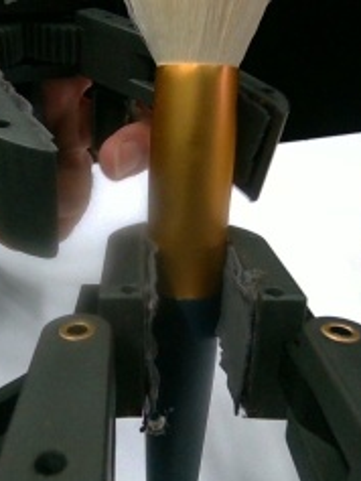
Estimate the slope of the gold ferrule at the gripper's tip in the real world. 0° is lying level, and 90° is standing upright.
68°
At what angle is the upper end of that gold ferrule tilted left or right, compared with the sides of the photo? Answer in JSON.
{"direction": "right", "degrees": 1}
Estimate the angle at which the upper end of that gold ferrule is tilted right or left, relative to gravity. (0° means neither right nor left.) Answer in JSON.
{"direction": "right", "degrees": 5}
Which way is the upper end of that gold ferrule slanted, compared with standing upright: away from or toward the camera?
away
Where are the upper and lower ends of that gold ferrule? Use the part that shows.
<194, 63> and <189, 298>
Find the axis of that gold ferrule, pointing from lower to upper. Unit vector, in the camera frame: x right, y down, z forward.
(0.01, -0.97, -0.24)
